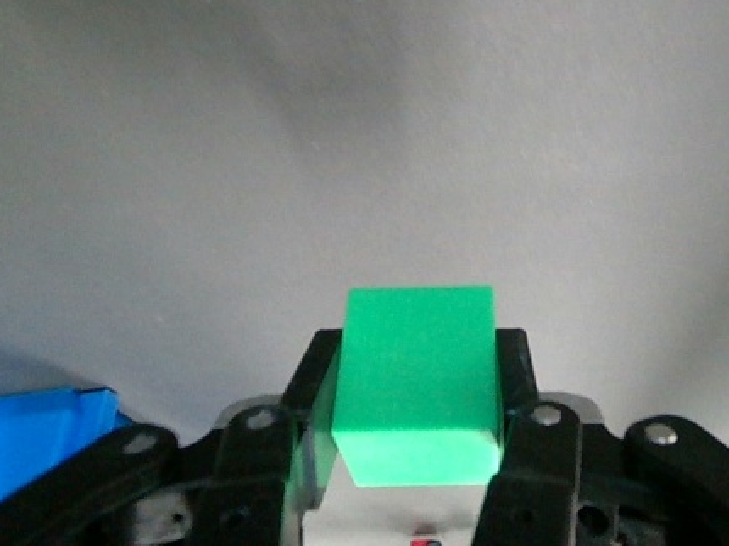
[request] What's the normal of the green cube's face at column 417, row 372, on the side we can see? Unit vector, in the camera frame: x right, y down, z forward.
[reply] x=-0.16, y=-0.58, z=-0.80
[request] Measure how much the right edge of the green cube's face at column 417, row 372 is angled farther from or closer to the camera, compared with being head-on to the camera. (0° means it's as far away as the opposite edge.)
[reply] Closer by 7°
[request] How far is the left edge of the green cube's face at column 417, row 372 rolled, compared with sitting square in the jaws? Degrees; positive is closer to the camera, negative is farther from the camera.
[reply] -2
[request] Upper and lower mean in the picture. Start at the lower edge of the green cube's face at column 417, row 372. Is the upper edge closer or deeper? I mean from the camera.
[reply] Deeper
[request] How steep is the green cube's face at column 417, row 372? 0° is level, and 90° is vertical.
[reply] 83°
